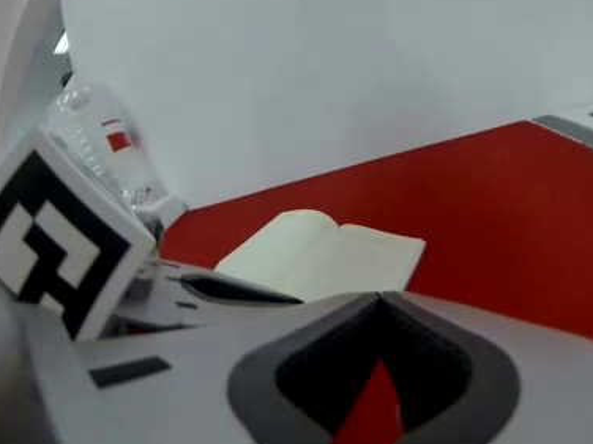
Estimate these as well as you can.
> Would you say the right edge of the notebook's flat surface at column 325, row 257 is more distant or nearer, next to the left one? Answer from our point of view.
Nearer
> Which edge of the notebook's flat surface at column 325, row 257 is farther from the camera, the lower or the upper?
The upper edge
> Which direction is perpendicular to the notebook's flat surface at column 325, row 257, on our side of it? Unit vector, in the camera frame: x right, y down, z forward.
[-0.39, -0.76, -0.52]
